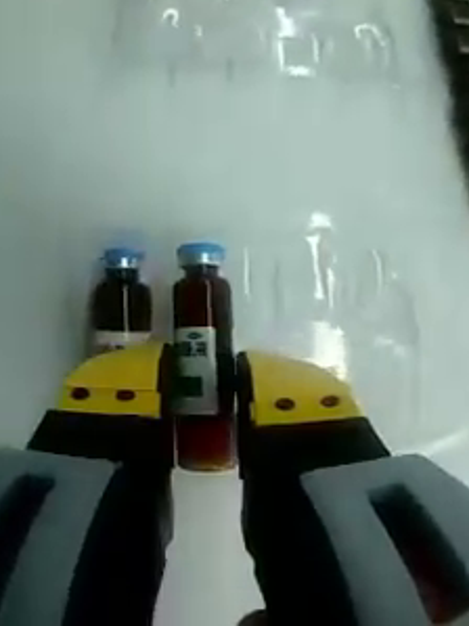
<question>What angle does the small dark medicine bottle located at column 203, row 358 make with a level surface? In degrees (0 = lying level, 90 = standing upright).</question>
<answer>6 degrees</answer>
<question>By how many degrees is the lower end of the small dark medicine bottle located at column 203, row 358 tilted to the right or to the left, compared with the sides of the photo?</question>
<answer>2 degrees right</answer>
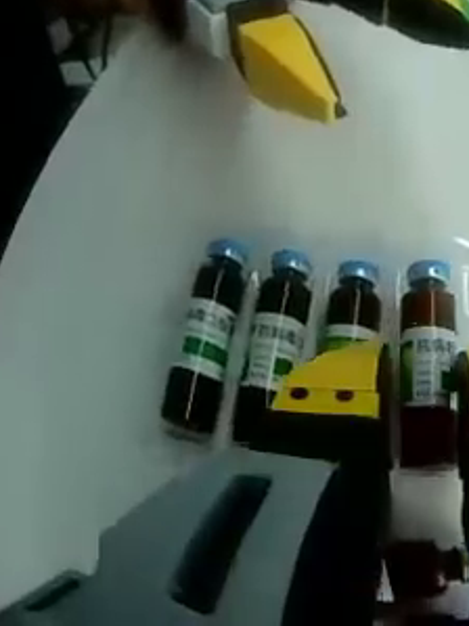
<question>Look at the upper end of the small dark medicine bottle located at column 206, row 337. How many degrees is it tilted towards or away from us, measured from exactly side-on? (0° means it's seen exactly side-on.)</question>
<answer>19 degrees away</answer>
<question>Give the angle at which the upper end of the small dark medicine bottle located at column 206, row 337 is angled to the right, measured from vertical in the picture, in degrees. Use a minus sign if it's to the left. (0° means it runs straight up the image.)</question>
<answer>14</answer>
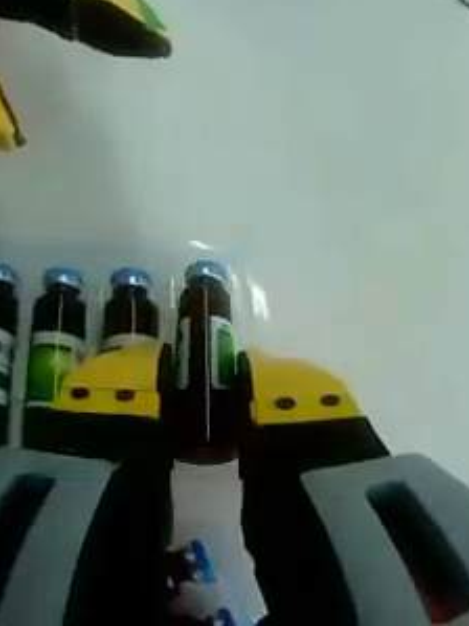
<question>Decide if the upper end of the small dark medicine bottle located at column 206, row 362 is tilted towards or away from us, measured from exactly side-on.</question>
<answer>away</answer>
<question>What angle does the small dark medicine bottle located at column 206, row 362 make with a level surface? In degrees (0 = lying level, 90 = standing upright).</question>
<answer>8 degrees</answer>
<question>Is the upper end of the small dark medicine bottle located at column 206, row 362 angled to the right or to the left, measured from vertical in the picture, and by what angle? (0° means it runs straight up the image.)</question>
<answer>0 degrees</answer>
